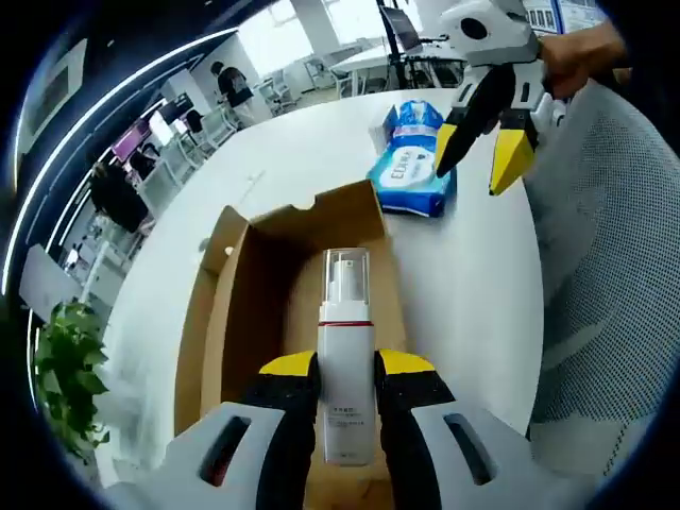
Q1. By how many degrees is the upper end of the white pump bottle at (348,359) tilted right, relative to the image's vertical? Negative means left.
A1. -1

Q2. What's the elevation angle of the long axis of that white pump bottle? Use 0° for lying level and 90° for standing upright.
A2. 10 deg

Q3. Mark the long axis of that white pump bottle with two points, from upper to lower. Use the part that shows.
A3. (346,248) and (349,466)

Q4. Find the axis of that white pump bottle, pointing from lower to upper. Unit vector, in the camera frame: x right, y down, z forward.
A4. (0.00, -0.91, 0.41)

